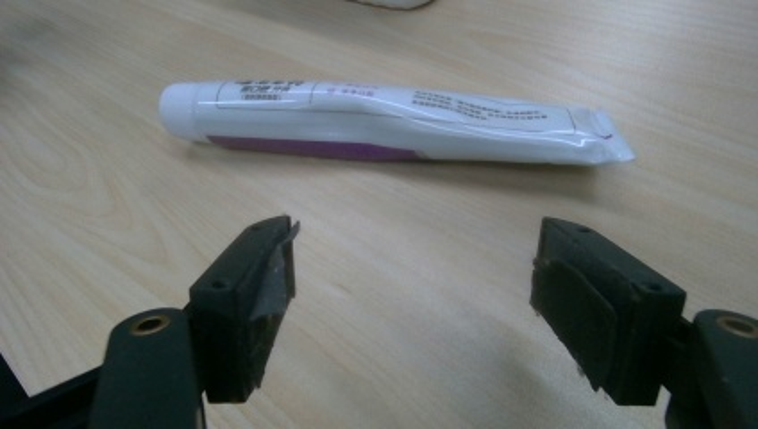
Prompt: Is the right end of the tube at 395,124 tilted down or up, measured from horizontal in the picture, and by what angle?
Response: 4 degrees down.

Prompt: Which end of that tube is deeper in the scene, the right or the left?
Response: Left.

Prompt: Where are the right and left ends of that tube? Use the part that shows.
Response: 636,141 and 160,109

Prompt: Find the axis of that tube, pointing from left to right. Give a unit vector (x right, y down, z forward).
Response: x=0.98, y=0.11, z=-0.18

